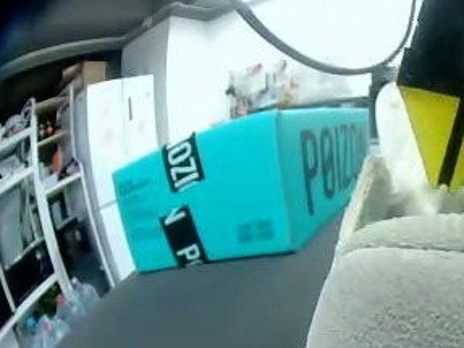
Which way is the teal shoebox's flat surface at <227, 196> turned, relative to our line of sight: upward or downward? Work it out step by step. Normal (right, down, forward): (-0.51, 0.21, -0.83)
Result: Down
